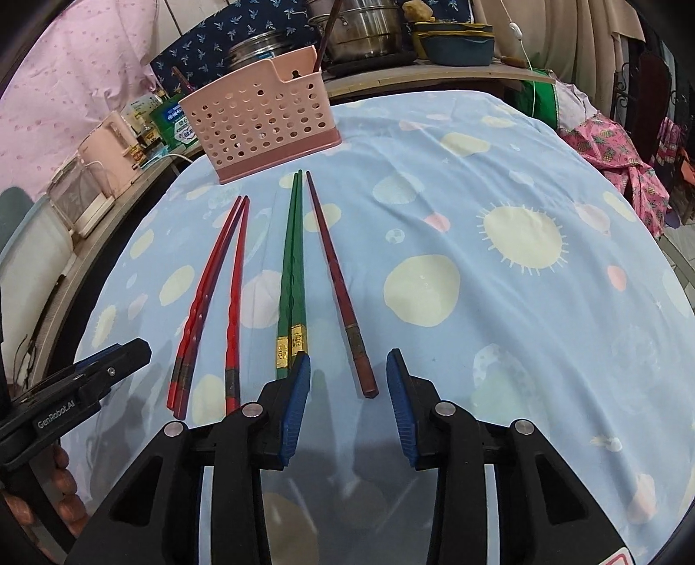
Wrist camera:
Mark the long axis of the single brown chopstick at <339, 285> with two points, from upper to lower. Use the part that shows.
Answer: <307, 171> and <372, 398>
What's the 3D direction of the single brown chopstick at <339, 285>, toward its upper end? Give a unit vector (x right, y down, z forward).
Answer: [-0.23, -0.73, 0.65]
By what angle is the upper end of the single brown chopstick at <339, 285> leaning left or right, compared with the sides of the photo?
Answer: Left by 16°
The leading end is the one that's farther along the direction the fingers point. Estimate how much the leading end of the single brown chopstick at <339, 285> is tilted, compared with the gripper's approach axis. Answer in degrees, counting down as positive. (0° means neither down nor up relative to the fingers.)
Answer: -36
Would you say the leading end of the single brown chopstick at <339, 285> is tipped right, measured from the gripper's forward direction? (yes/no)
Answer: No
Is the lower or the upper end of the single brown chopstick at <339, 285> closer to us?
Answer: Lower
